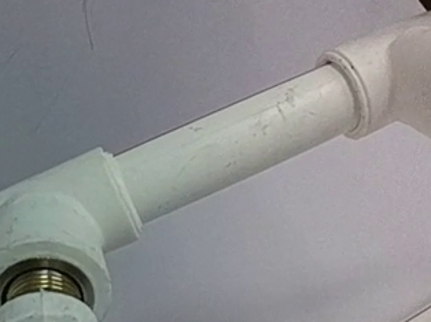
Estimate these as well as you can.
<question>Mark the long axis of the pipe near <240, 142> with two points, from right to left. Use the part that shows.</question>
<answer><351, 93> and <128, 191></answer>
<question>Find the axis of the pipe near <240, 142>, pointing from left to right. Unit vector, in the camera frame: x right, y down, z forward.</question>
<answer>(0.88, -0.39, 0.26)</answer>
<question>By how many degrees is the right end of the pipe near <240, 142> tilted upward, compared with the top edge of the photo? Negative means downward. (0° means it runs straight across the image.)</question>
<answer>24</answer>
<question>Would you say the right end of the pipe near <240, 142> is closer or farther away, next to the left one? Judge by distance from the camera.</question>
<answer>farther away</answer>
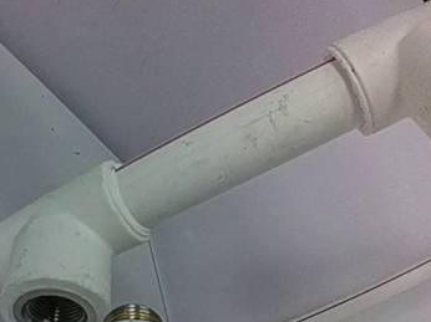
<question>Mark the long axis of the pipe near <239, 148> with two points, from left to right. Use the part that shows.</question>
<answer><125, 204> and <353, 94></answer>
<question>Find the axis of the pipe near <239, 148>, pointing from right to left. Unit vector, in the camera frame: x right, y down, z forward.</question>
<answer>(-0.90, 0.44, 0.05)</answer>
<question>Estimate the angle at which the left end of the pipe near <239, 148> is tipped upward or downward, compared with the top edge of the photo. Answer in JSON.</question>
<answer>{"direction": "down", "degrees": 26}</answer>
